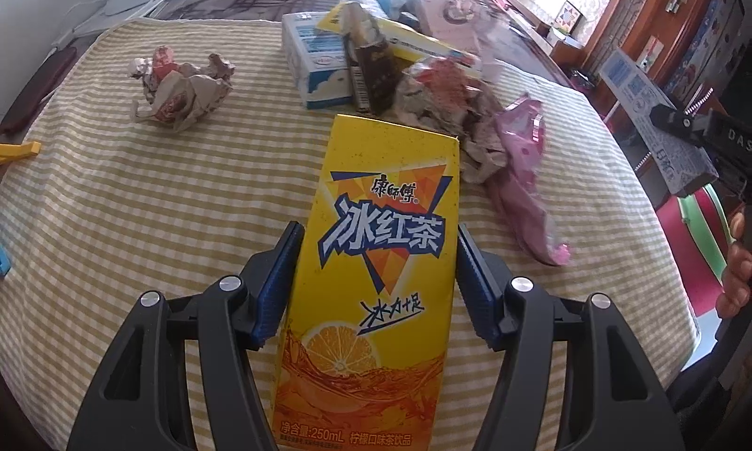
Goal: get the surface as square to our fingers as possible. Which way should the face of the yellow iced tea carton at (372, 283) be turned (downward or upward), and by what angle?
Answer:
turn it 44° down
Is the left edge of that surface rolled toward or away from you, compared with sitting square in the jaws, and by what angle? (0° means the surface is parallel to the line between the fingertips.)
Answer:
7° toward
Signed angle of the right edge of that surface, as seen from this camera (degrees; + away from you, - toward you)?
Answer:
7
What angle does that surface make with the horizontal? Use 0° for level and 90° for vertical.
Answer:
12°
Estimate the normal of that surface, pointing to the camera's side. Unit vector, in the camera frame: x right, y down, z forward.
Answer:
(0.13, -0.25, -0.96)
